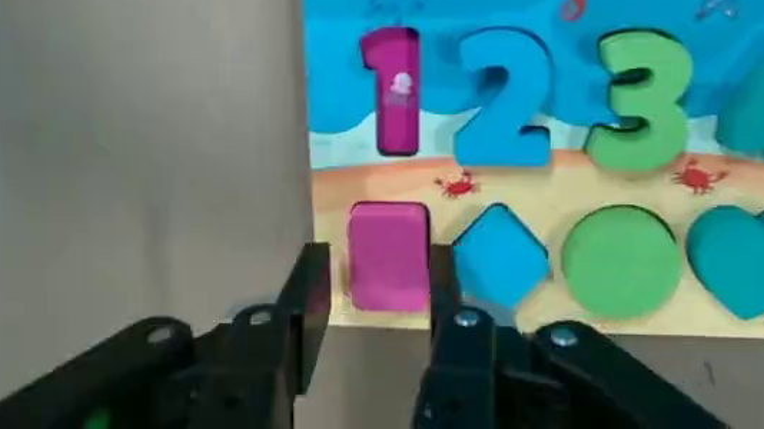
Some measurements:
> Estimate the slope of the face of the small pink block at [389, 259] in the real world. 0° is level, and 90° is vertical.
2 degrees.
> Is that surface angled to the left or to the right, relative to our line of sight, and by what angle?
Left by 6 degrees.
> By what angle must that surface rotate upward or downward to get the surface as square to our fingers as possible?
Turn it up by 5 degrees.
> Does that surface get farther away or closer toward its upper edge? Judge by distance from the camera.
Closer.
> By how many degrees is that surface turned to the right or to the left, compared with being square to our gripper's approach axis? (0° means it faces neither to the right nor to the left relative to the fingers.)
Left by 2 degrees.
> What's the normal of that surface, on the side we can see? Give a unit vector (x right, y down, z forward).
[-0.10, 0.41, -0.91]
